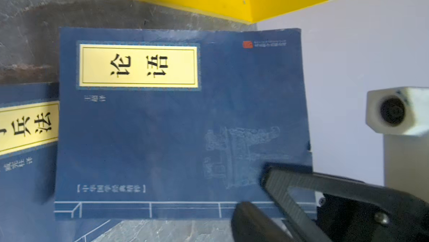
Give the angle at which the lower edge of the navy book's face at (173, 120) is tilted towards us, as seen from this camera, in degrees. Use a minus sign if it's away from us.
0

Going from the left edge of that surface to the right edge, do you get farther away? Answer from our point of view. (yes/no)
Yes.

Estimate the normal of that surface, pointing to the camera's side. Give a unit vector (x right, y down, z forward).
x=0.44, y=-0.01, z=-0.90

